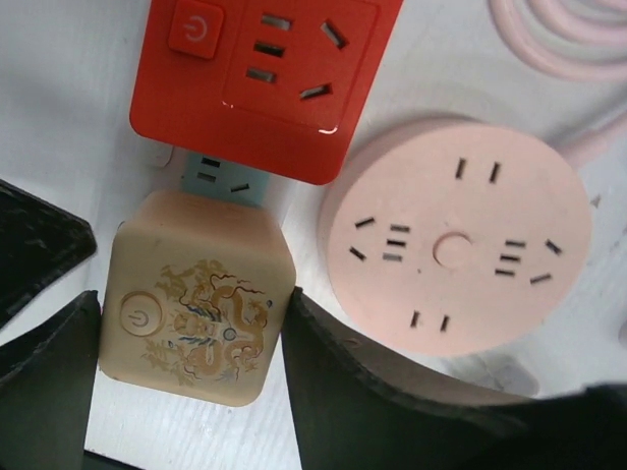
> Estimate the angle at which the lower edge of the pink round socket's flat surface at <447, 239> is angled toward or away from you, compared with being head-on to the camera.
Away by 19°
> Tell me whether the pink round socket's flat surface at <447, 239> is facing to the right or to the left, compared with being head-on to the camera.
Right
